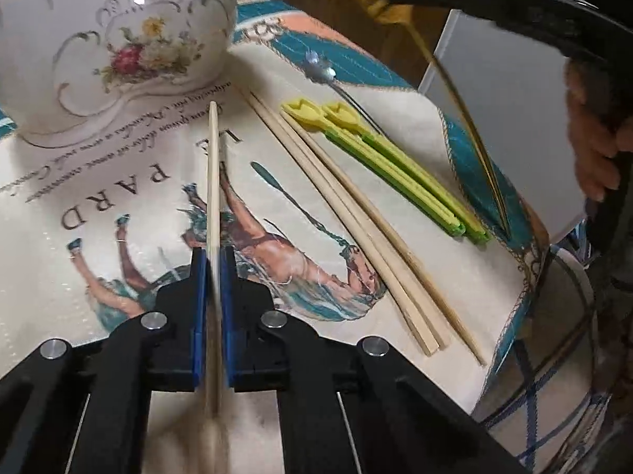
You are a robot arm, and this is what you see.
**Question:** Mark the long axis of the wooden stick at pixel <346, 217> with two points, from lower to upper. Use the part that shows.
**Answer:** <434, 353> and <243, 89>

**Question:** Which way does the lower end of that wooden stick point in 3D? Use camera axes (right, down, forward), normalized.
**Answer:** [0.54, 0.79, -0.27]

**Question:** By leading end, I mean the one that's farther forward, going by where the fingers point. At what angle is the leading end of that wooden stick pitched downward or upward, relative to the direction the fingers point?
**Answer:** up by 36 degrees

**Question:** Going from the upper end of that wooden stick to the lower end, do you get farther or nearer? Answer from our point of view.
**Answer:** nearer

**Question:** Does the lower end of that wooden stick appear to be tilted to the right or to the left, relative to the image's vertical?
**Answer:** right

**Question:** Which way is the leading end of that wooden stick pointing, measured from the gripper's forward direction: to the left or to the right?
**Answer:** left

